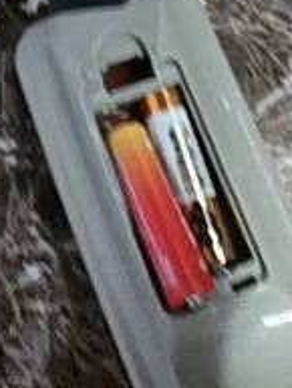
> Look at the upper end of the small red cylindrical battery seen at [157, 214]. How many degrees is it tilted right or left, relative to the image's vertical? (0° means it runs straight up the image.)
left by 22°
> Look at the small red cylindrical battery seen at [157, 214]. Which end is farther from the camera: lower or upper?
the upper end
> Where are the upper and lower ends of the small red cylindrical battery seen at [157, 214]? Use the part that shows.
[121, 122] and [194, 306]
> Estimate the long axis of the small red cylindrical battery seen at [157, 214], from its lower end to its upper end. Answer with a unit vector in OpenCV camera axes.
x=-0.35, y=-0.91, z=0.22
